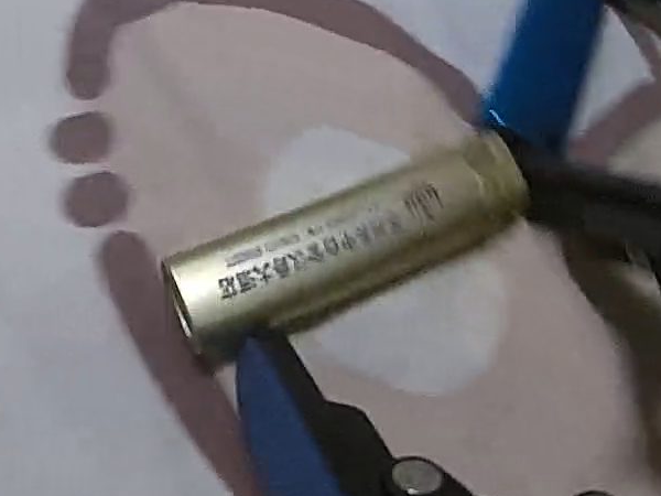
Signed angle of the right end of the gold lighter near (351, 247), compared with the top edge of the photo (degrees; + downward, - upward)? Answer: -23
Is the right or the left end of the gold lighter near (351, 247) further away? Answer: right
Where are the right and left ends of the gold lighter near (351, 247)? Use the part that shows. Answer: (520, 171) and (176, 314)
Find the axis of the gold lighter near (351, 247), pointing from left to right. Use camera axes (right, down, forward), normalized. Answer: (0.87, -0.33, 0.36)
